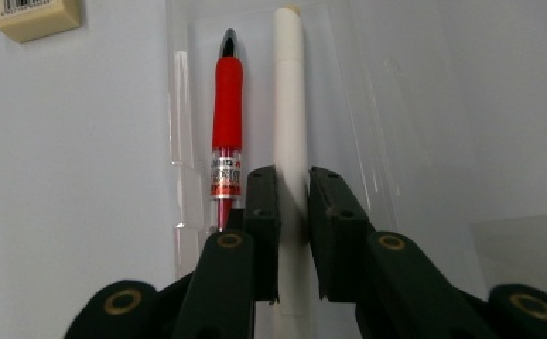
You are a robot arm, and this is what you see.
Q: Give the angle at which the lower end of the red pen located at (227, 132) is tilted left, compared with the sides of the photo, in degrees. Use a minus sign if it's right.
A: 2
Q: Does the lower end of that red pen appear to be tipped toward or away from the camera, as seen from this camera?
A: Toward the camera.
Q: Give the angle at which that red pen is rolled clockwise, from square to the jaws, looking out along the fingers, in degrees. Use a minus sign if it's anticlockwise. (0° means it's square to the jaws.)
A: 0
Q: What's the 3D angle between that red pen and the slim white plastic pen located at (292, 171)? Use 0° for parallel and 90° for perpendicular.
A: 2 degrees.
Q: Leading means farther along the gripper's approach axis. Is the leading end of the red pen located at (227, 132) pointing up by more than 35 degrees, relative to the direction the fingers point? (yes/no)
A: Yes.
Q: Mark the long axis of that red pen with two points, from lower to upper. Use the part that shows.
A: (224, 229) and (230, 28)
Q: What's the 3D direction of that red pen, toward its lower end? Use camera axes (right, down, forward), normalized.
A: (0.01, 0.97, -0.23)
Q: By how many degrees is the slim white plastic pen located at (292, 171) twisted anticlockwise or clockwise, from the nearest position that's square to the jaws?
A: 0 degrees.
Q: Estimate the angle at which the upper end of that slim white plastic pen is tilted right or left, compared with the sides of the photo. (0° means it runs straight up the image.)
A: Left by 1 degree.
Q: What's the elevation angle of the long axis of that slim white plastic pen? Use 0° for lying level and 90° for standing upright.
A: 2 degrees.
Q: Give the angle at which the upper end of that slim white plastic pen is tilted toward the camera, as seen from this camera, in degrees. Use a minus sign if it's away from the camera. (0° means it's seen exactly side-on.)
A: -19
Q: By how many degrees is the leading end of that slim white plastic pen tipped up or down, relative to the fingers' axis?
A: Up by 57 degrees.
